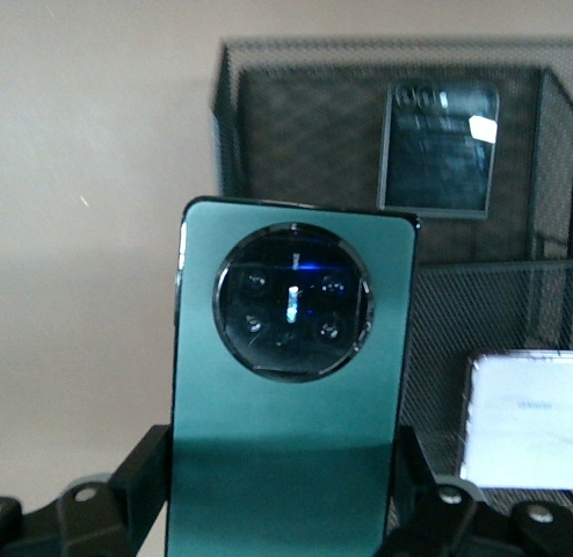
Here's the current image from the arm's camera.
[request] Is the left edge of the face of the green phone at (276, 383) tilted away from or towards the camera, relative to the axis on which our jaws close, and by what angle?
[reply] 0°
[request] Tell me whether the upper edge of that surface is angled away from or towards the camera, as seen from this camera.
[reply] towards the camera
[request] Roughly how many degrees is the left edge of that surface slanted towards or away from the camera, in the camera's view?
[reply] 5° away from the camera
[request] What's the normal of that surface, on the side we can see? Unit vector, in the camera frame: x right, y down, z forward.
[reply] (-0.06, 0.10, -0.99)
